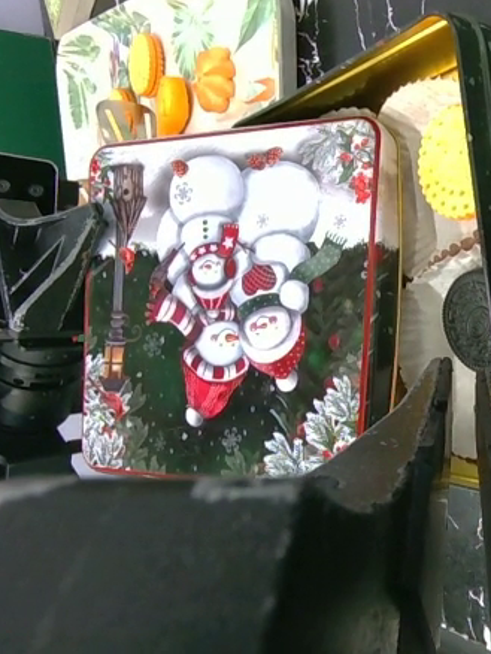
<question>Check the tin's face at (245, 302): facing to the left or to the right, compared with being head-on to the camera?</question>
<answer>left</answer>
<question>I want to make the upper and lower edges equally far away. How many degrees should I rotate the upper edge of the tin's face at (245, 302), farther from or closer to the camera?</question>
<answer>turn it 4 degrees closer to the camera</answer>
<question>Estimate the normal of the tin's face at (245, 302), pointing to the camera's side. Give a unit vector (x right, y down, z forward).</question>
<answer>x=-0.62, y=-0.01, z=-0.78</answer>
